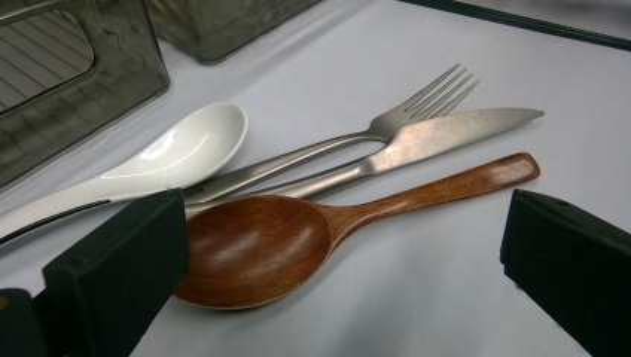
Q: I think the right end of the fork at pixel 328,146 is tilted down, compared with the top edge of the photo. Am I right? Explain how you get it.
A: Ends: right 480,87; left 185,201
Result: no
